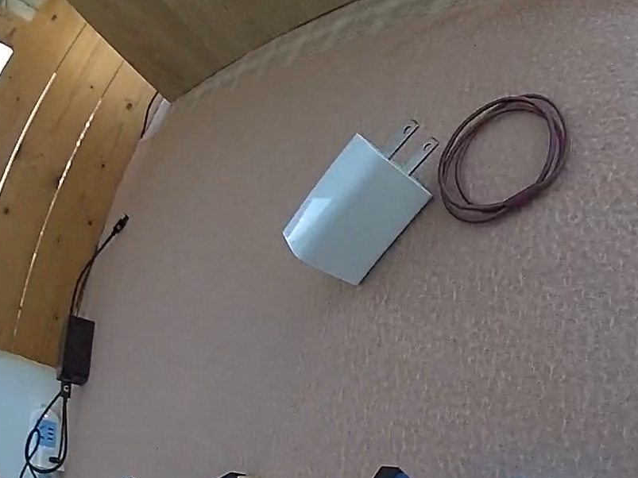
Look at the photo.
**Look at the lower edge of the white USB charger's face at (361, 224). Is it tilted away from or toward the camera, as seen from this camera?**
Away.

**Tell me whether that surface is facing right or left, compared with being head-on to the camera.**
Right.

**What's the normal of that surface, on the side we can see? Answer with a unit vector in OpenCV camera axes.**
(0.33, 0.52, -0.79)

